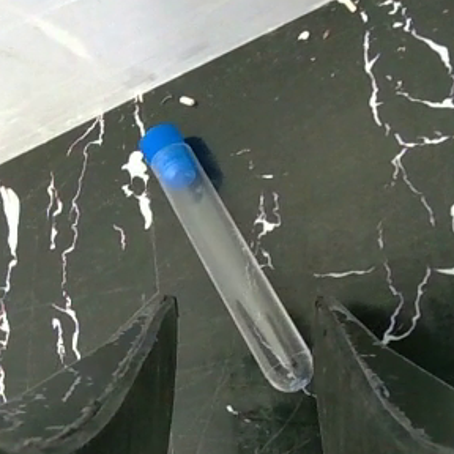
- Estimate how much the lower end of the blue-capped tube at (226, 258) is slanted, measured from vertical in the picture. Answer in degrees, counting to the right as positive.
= 30
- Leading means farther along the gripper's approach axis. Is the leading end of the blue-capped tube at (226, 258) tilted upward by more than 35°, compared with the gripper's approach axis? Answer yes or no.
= no
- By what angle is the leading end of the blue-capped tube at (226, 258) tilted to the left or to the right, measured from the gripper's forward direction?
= 30° left
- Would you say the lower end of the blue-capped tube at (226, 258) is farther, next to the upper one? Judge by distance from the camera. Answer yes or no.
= no
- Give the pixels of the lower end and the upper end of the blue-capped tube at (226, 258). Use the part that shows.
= (301, 389) and (152, 128)
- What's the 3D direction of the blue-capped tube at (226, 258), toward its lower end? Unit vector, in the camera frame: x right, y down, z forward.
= [0.47, 0.80, -0.38]
